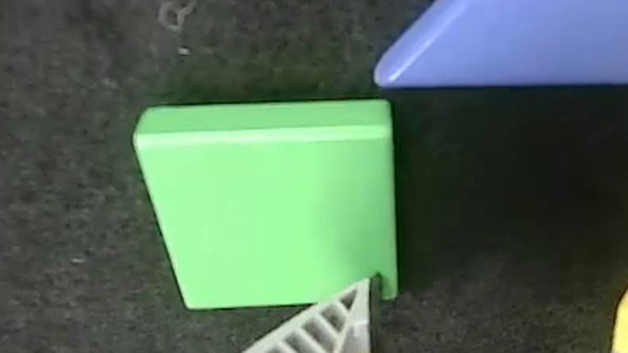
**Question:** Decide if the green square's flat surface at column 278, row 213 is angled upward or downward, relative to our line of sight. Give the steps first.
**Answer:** Normal (right, down, forward): (-0.11, 0.59, -0.80)
Result: Downward.

